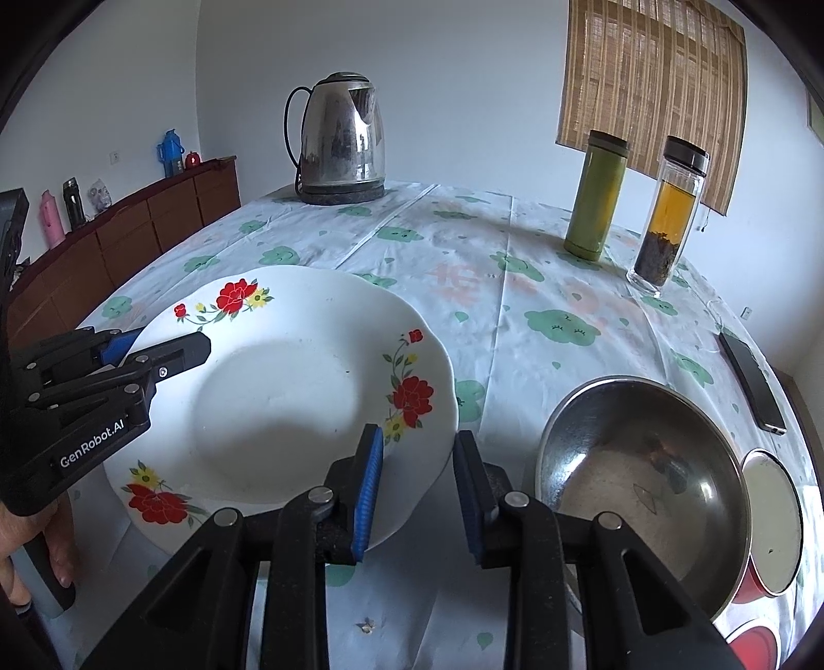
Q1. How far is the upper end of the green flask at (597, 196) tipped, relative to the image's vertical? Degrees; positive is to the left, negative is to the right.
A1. -13

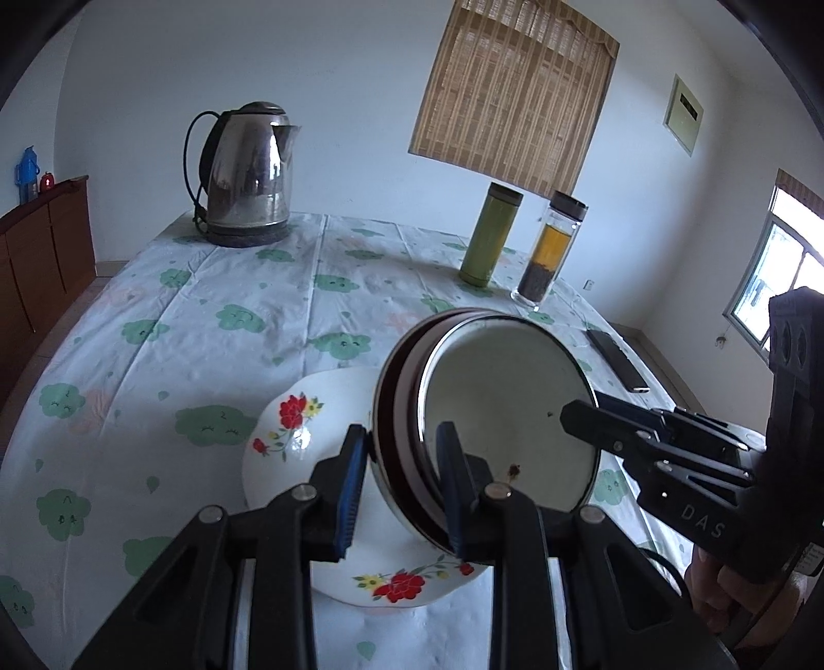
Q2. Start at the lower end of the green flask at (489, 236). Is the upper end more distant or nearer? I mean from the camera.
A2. nearer

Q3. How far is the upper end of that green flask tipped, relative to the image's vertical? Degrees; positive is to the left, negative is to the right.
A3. -21

